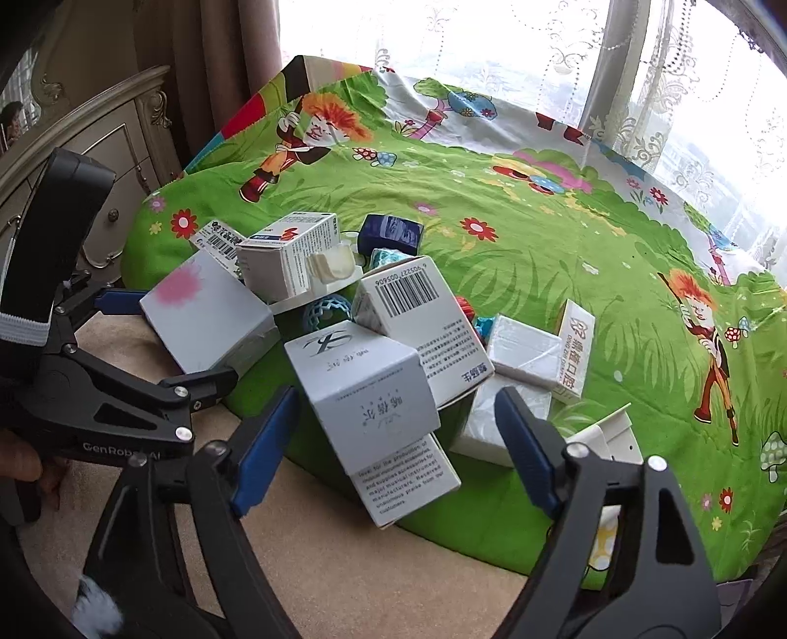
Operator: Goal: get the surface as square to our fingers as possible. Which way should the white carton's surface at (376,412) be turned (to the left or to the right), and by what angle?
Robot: turn it 27 degrees left
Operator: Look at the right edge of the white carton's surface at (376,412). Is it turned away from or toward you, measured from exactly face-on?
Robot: away
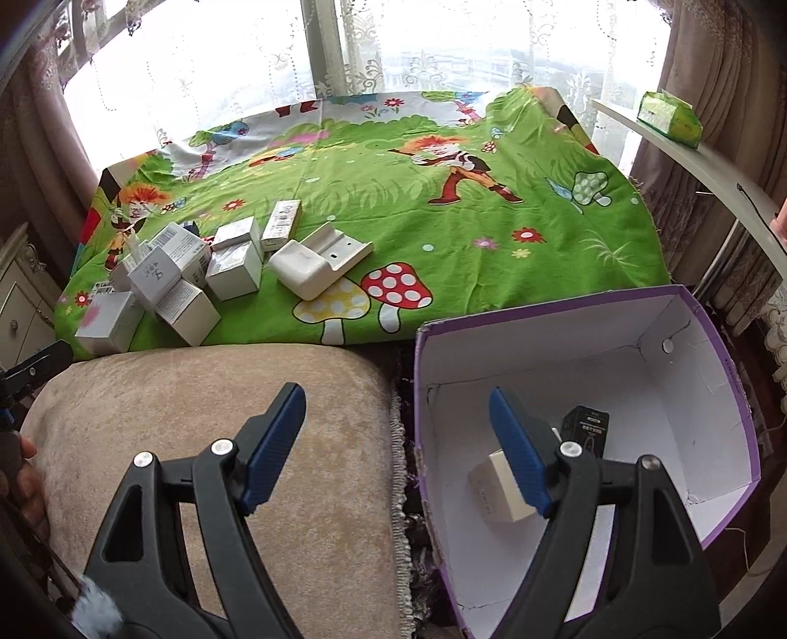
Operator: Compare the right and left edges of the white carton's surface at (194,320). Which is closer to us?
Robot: left
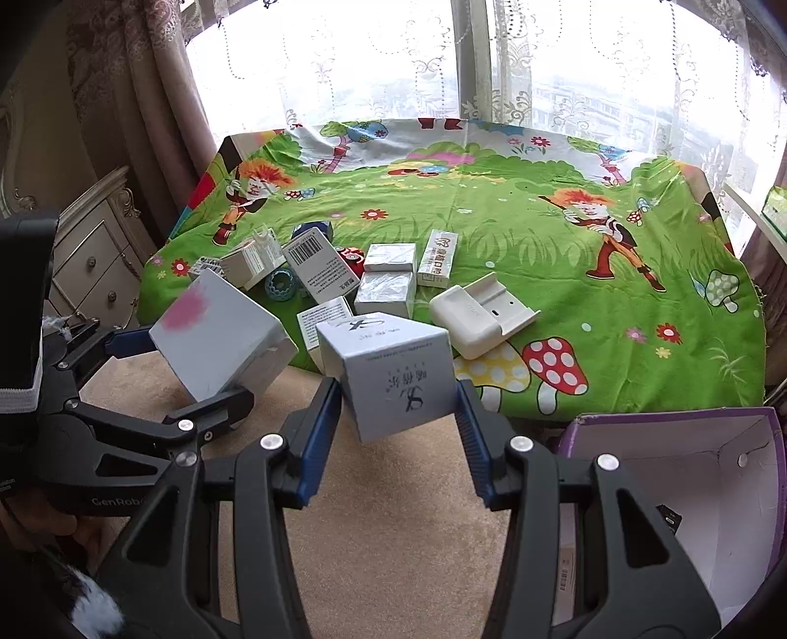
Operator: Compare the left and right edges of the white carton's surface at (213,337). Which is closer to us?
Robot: right
